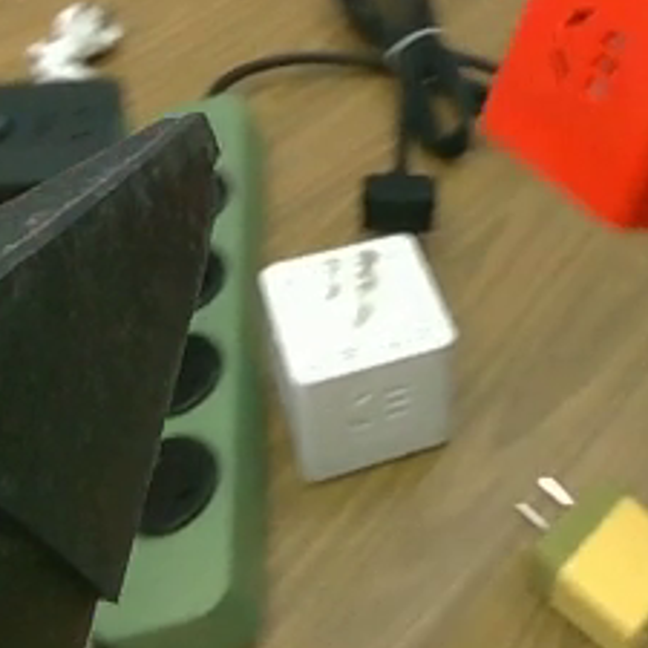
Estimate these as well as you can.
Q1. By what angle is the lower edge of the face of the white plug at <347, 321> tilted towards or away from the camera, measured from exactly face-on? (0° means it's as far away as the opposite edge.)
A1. towards by 38 degrees

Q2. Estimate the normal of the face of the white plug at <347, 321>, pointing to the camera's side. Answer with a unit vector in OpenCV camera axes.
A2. x=-0.06, y=-0.62, z=-0.78

